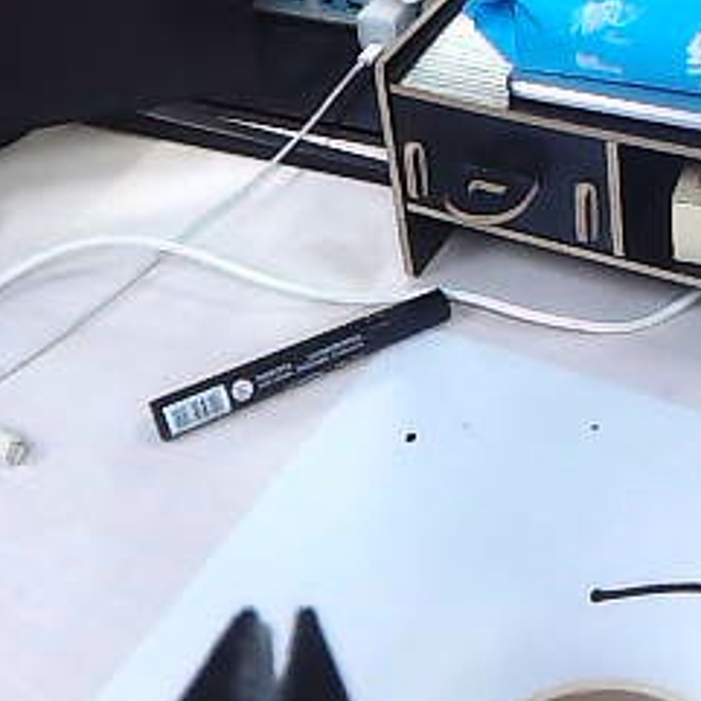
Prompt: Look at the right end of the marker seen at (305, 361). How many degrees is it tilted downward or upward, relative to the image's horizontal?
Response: 23 deg upward

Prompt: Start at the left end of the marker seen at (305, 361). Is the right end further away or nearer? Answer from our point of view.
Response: Further away

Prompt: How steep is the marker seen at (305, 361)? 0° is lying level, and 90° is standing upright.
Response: 2 deg

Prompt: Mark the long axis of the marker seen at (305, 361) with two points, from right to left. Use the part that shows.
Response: (448, 301) and (156, 424)

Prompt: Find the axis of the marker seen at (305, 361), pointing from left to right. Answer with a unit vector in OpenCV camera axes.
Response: x=0.90, y=-0.37, z=0.25

